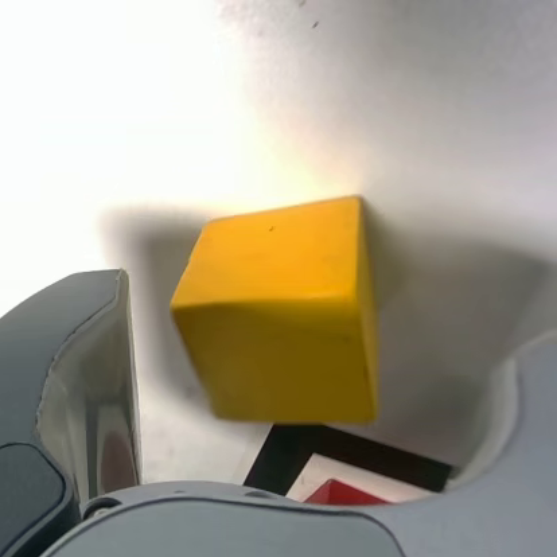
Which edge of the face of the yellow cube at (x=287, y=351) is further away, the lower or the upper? The lower edge.
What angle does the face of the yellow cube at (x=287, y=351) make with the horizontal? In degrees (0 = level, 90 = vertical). 2°.
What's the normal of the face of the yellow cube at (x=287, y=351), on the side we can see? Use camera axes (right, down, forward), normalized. [-0.08, 0.57, -0.82]
